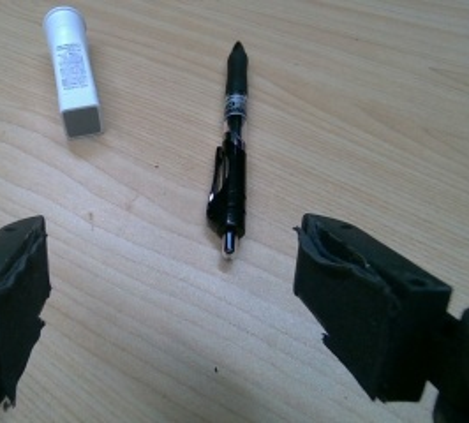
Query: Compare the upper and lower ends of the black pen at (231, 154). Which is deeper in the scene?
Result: the upper end
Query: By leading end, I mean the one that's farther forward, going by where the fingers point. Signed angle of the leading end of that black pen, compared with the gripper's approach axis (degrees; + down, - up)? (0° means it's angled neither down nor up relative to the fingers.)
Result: -40
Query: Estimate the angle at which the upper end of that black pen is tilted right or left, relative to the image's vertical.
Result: right by 5°
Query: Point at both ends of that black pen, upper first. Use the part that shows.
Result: (241, 43) and (222, 257)
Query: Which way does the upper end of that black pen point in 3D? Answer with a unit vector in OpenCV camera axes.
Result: x=0.06, y=-0.83, z=0.55
